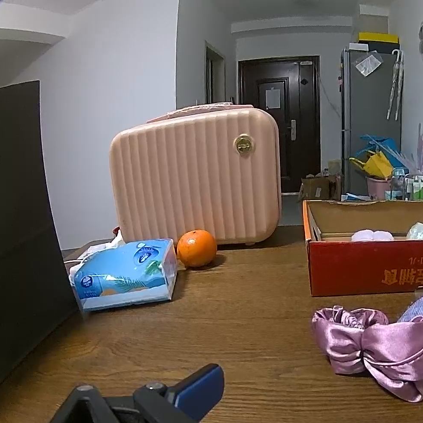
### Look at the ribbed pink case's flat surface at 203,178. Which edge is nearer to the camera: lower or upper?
the upper edge

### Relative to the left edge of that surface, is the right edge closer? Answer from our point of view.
yes

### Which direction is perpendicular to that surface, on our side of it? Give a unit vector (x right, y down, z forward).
(-0.25, 0.24, -0.94)

